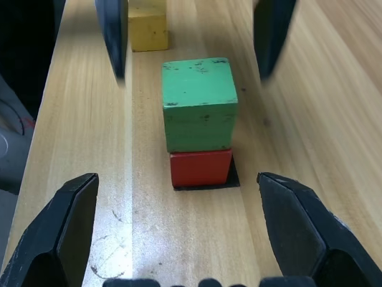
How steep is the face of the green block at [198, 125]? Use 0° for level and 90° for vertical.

88°

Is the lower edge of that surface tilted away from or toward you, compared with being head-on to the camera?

away

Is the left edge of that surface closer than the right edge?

yes

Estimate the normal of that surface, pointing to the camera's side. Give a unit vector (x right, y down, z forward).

[0.10, 0.75, -0.65]

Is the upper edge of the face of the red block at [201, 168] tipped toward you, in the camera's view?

yes

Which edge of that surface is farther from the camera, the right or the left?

right

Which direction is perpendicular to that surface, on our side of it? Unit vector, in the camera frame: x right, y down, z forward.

[0.10, 0.76, -0.65]

